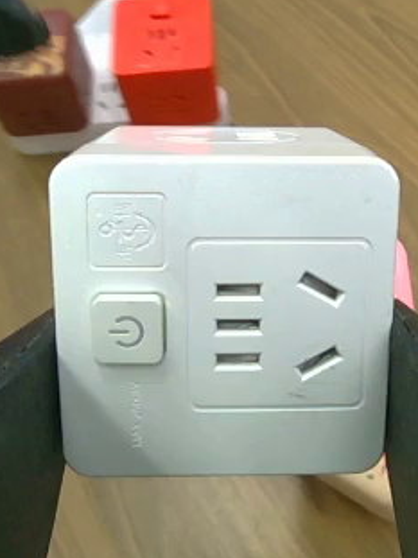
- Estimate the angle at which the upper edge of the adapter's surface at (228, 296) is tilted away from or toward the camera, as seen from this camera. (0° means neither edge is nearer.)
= 15 degrees toward the camera.
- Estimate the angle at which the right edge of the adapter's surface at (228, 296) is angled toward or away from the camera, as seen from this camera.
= 0 degrees.
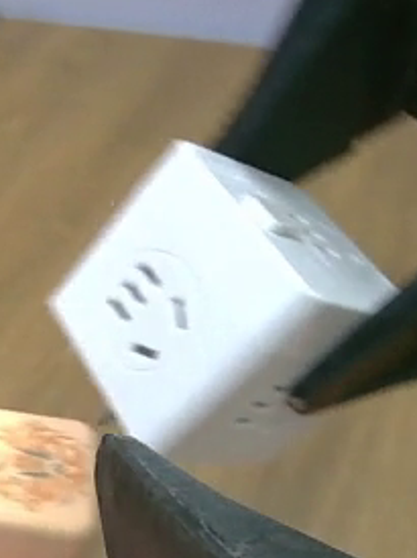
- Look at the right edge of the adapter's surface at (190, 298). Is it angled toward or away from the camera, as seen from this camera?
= Toward the camera.
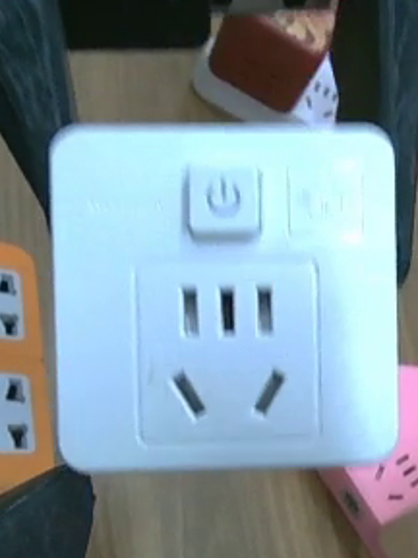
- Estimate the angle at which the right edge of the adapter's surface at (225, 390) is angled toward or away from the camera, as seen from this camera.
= 4 degrees toward the camera.
